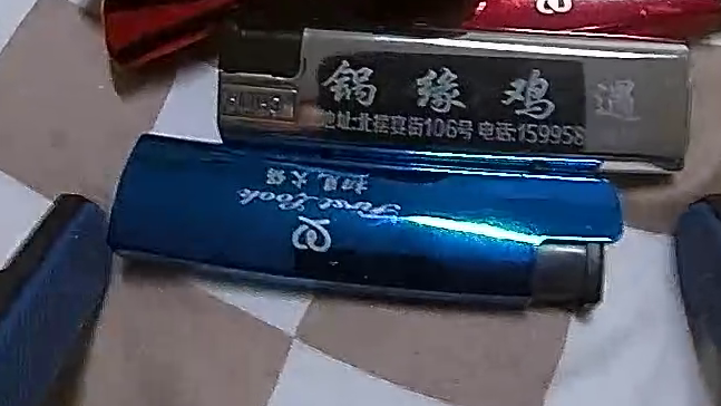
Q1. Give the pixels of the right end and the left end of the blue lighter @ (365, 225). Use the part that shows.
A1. (620, 234) and (112, 195)

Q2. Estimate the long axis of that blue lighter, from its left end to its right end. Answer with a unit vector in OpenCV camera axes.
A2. x=0.98, y=0.07, z=-0.17

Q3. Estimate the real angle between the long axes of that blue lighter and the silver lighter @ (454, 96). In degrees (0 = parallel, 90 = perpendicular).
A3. 3°

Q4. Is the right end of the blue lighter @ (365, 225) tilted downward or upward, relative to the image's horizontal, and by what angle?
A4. 4° downward

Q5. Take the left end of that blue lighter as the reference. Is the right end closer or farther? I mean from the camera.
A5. closer

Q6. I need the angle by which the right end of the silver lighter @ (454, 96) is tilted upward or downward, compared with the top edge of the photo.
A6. 5° downward

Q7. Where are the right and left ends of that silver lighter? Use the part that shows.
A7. (689, 111) and (218, 73)

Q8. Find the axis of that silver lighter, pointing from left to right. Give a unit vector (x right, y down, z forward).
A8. x=0.98, y=0.11, z=-0.15

